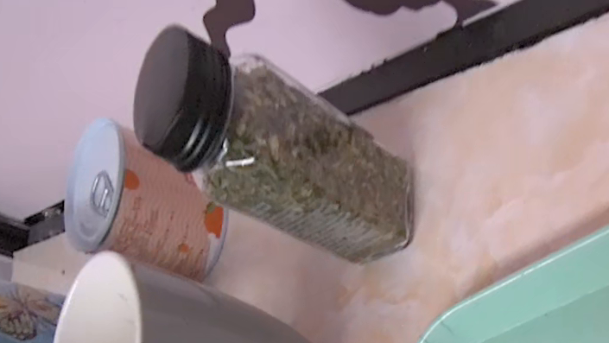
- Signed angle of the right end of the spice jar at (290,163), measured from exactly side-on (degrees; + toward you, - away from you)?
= -27
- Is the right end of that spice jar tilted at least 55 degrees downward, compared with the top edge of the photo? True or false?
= false
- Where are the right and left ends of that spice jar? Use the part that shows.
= (411,235) and (138,74)
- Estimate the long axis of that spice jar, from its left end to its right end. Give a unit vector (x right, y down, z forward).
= x=0.80, y=0.39, z=0.45
